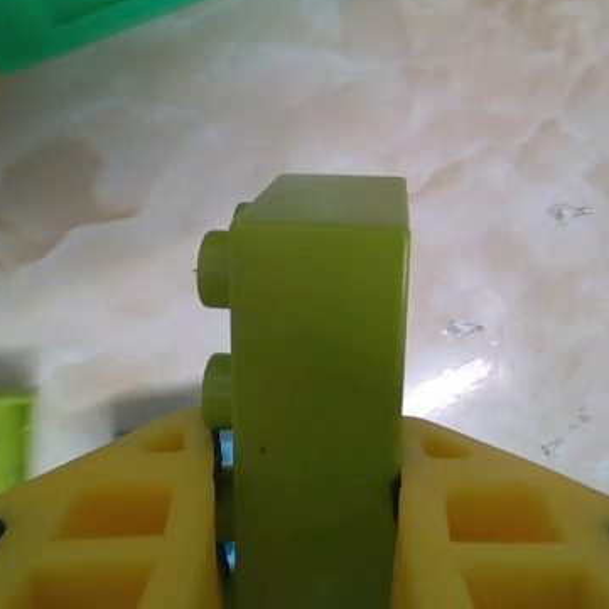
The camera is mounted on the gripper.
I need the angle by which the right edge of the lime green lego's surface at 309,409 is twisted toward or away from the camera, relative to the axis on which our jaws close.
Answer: toward the camera by 4°
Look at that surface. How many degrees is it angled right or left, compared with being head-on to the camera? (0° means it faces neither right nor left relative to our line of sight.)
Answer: left by 4°
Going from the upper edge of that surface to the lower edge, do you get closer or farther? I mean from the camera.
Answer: farther
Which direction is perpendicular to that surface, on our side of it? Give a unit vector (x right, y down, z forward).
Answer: [-0.06, 0.33, -0.94]
